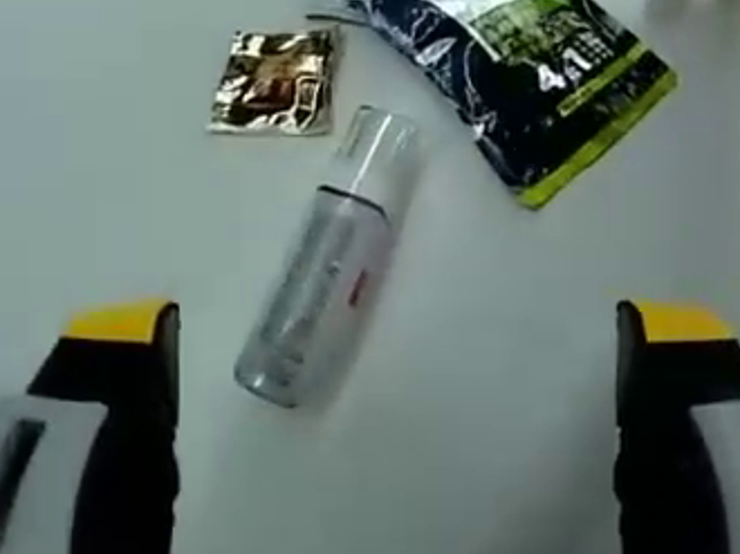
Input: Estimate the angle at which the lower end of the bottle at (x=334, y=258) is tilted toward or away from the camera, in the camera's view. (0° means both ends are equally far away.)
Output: Toward the camera by 12°.
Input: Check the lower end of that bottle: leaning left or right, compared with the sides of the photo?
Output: Left.
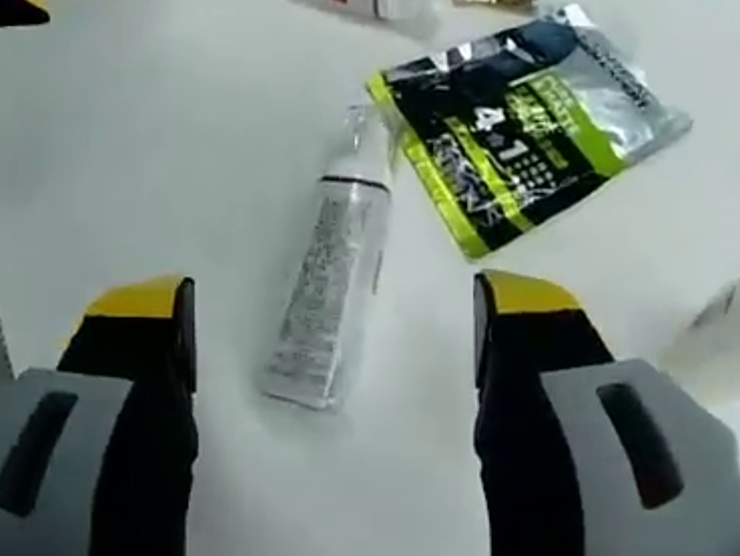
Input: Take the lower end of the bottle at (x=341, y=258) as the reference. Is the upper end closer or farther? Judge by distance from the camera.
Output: Farther.
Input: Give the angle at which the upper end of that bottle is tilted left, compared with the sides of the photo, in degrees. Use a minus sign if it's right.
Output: -14
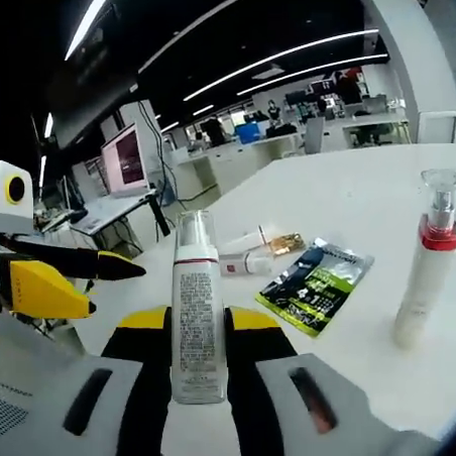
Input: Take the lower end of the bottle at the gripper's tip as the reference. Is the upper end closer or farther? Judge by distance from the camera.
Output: Farther.
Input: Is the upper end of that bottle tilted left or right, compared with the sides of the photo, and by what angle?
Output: Left by 2°.
